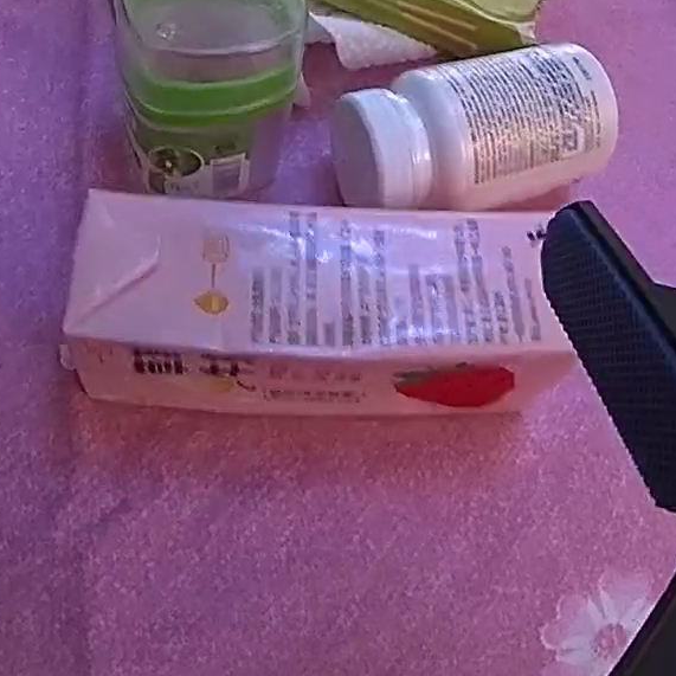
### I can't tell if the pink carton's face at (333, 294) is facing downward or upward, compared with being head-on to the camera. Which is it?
up

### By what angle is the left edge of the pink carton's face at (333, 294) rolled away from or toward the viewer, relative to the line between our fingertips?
1 deg toward

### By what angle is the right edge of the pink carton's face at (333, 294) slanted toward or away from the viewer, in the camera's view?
9 deg away

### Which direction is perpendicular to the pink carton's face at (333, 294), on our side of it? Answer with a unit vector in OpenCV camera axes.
[0.15, -0.36, -0.92]

